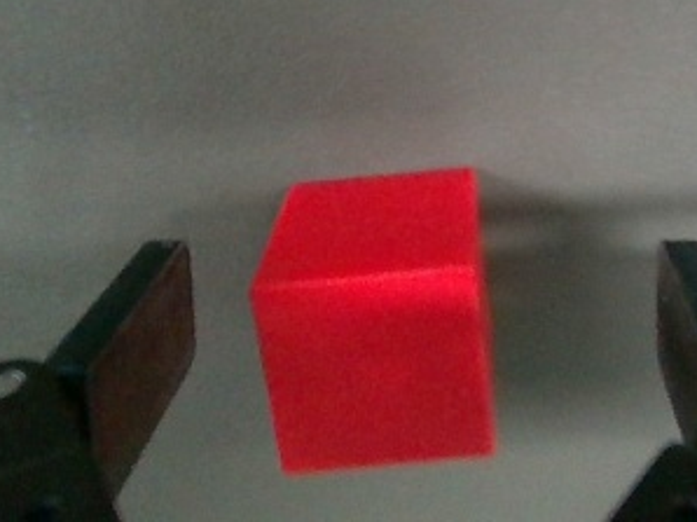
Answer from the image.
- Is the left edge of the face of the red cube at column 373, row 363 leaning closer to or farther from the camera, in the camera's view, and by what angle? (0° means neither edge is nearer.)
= Farther from the camera by 5°
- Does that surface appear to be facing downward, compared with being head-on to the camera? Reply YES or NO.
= YES
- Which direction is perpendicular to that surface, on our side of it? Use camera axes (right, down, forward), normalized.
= x=-0.11, y=0.44, z=-0.89
